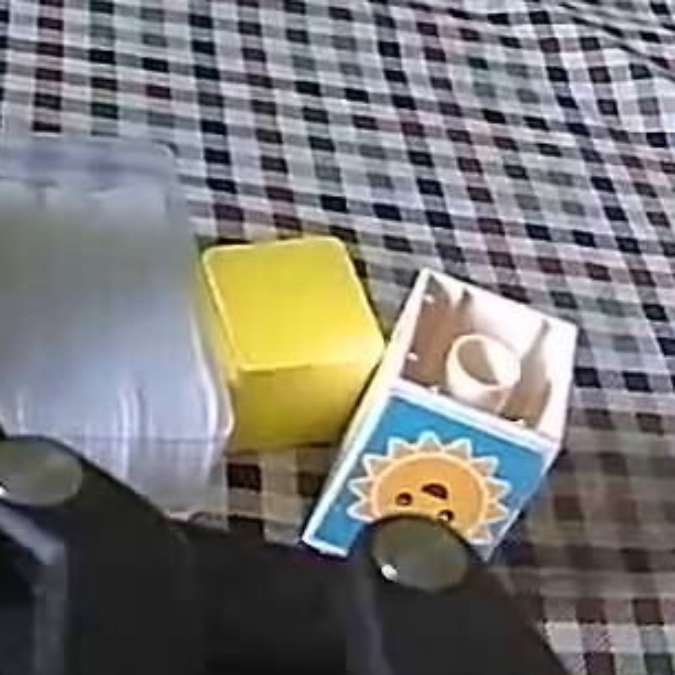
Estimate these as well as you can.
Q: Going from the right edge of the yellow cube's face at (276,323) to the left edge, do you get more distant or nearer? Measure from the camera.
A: nearer
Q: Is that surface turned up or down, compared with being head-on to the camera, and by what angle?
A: 40 deg up
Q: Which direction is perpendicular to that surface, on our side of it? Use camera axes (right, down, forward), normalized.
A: x=0.26, y=-0.62, z=-0.74
